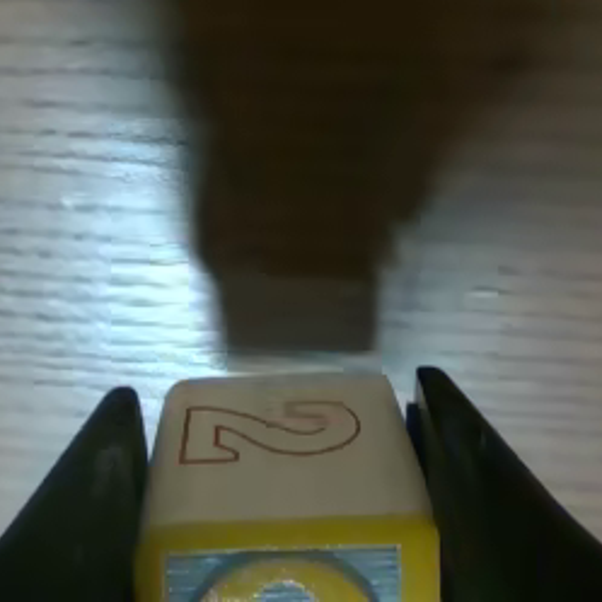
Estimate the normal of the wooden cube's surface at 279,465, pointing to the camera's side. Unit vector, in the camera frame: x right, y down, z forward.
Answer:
[-0.02, -0.89, -0.45]
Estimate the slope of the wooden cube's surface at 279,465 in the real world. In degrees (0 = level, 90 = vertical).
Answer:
85 deg
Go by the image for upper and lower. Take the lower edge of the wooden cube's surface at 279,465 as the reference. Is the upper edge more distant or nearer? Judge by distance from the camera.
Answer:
more distant
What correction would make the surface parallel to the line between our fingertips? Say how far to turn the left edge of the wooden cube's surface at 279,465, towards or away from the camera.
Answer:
turn it towards the camera by 2 deg
